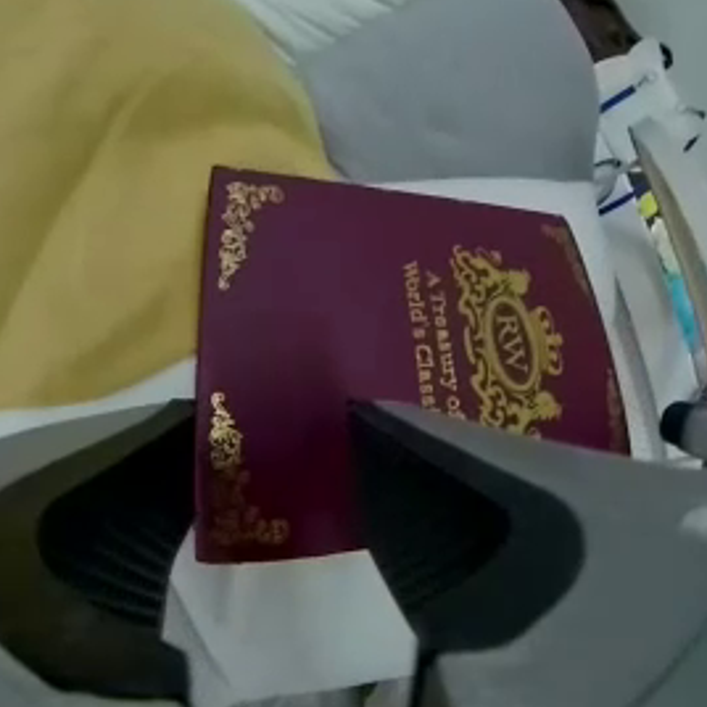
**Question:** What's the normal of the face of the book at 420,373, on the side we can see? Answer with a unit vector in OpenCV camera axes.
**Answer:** (0.41, -0.17, -0.89)

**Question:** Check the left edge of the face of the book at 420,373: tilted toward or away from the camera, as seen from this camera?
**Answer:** toward

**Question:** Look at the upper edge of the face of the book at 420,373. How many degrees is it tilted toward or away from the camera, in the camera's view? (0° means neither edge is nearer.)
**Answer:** away by 10°

